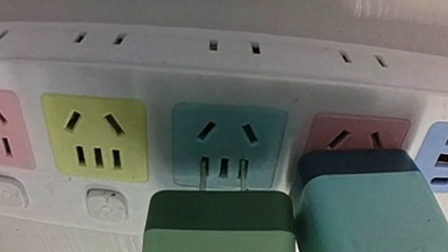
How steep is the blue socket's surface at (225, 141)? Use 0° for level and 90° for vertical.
0 degrees
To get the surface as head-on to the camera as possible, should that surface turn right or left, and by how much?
0 degrees
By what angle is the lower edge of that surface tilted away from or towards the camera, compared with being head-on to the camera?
38 degrees away
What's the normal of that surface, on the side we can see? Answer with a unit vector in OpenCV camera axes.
x=0.00, y=0.59, z=-0.81
